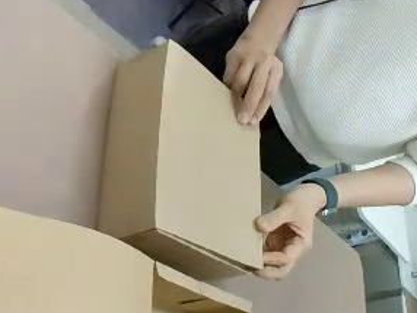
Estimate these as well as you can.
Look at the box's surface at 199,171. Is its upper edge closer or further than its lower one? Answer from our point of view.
Further
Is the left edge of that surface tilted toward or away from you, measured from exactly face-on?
Toward me
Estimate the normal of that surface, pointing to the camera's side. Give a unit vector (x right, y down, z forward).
(0.81, -0.28, -0.52)
